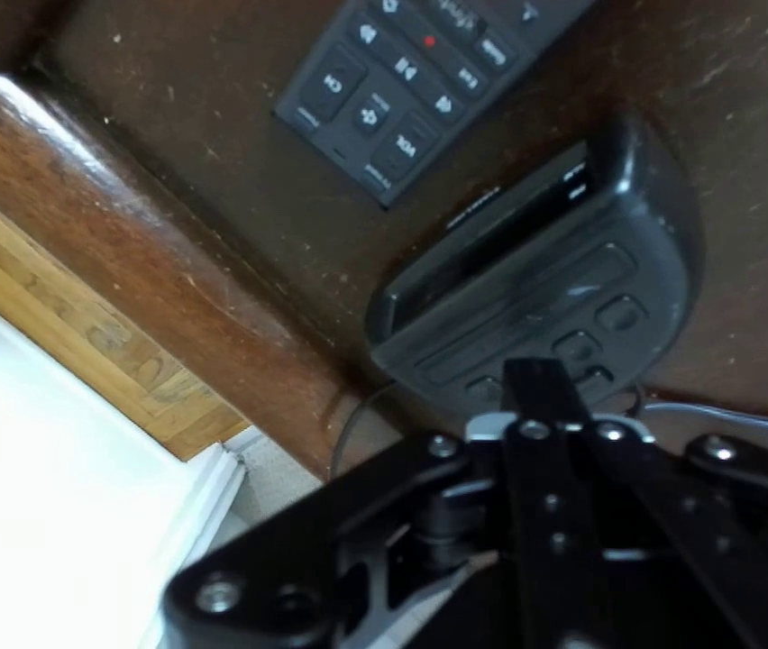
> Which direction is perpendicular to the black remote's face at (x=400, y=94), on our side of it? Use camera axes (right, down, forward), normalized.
[-0.27, 0.63, -0.73]
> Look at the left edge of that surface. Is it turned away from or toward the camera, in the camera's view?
Away from the camera
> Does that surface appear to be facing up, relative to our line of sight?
No
